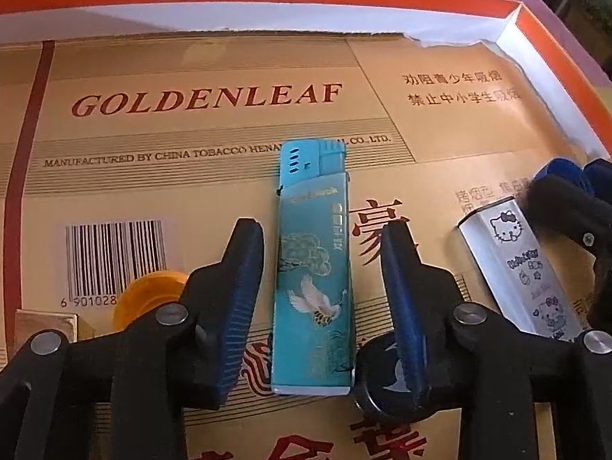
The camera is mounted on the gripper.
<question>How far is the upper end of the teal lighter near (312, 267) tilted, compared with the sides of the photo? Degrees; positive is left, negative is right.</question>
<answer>0</answer>
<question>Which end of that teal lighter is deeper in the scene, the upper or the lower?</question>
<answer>the upper end</answer>
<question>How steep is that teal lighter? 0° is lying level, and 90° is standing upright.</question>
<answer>5°</answer>
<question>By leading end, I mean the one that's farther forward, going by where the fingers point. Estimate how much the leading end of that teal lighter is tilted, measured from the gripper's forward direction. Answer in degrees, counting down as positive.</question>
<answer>-37</answer>
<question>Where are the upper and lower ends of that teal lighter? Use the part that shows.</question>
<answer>(311, 138) and (313, 395)</answer>
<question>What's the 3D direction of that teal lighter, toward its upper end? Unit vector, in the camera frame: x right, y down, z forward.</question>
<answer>(0.00, -0.92, 0.39)</answer>
